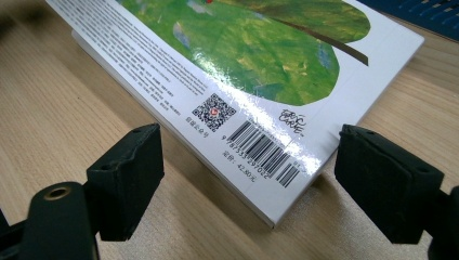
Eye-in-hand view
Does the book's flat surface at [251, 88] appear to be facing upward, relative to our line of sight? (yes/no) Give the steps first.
Normal (right, down, forward): [-0.01, -0.38, -0.92]
Result: yes

